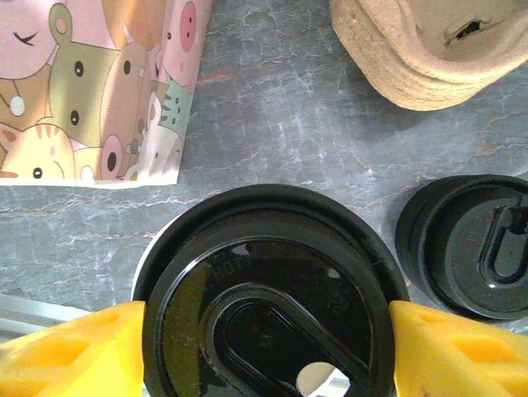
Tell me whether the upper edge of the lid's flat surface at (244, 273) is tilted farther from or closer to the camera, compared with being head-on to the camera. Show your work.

Normal (right, down, forward): [-0.02, 0.08, -1.00]
Result: closer

